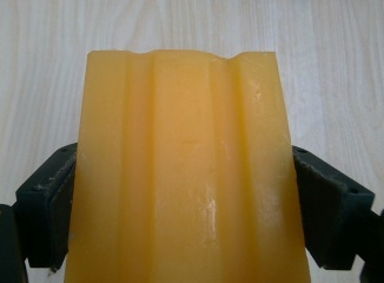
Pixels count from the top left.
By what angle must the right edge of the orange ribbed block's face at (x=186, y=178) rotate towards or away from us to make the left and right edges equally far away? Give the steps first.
Normal (right, down, forward): (0.12, -0.24, -0.96)
Result: turn it 6° towards us

